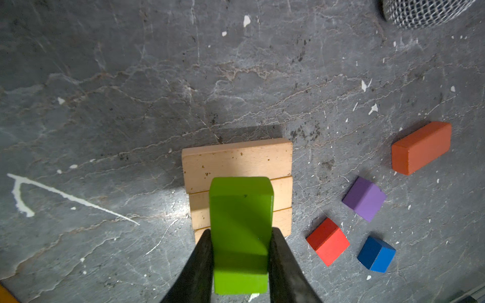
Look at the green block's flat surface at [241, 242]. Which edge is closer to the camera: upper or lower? Upper
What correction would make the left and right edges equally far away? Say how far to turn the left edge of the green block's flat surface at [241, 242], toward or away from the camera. 0 deg
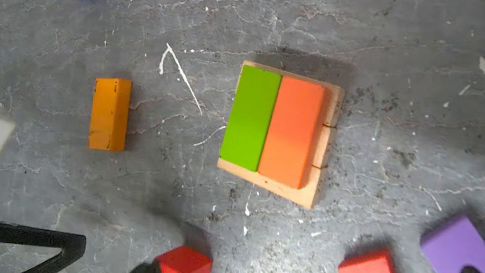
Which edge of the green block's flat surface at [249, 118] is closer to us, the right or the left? Right
